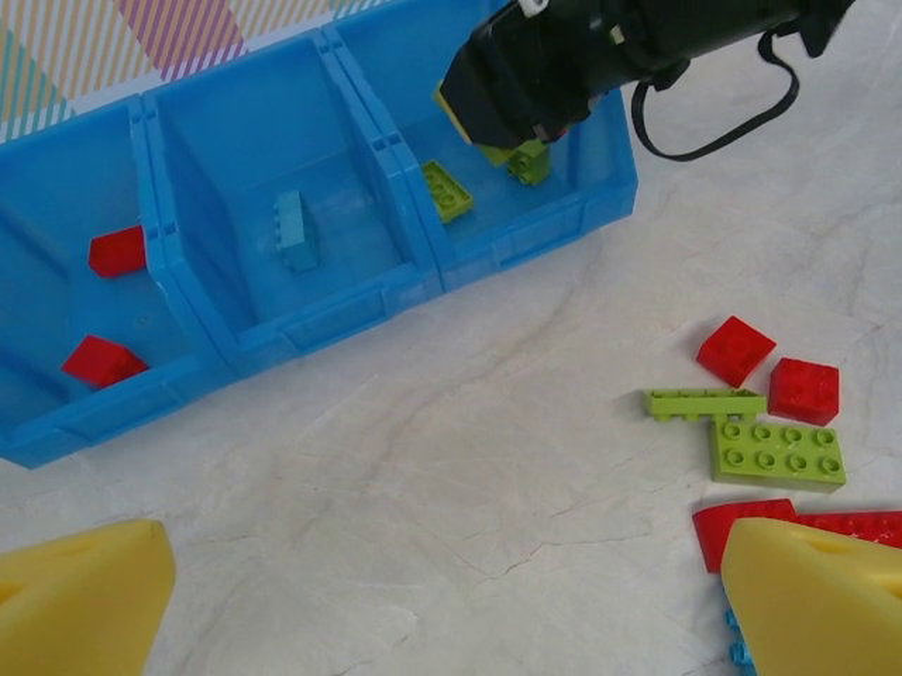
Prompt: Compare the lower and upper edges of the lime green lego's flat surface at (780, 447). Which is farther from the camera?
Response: the upper edge

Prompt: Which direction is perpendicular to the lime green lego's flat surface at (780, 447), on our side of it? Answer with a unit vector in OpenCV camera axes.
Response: x=-0.14, y=-0.52, z=-0.84

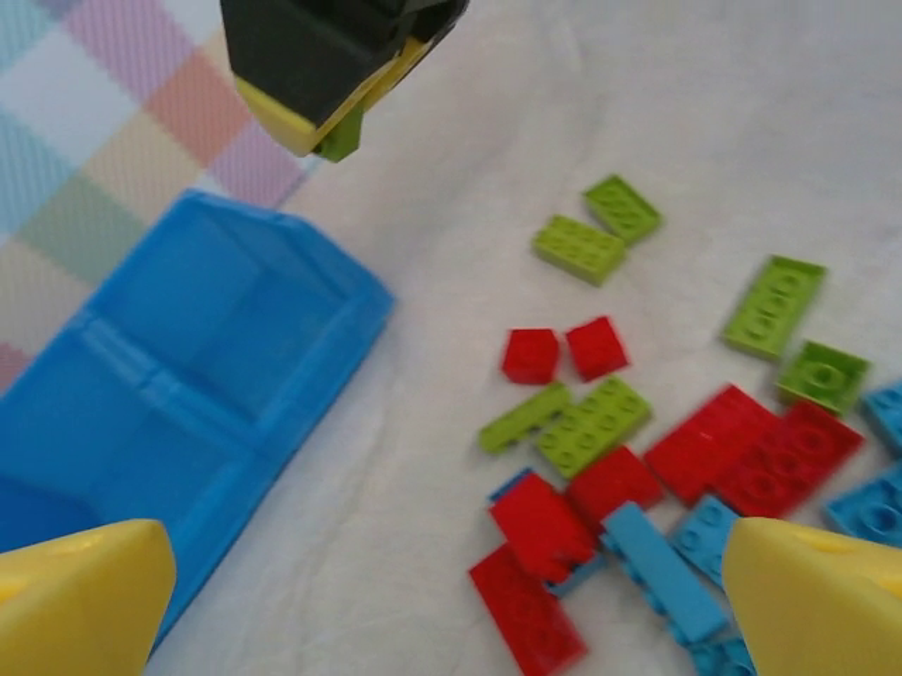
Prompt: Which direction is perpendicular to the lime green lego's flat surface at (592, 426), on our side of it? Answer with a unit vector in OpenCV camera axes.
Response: x=-0.42, y=-0.52, z=-0.75

